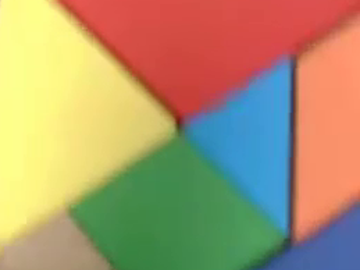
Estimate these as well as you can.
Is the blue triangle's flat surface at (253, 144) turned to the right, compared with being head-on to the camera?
Yes.

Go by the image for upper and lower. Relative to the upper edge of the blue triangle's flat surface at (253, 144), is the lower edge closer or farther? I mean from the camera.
Closer.

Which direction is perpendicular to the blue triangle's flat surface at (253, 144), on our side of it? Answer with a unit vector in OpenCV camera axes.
x=0.26, y=-0.37, z=-0.89

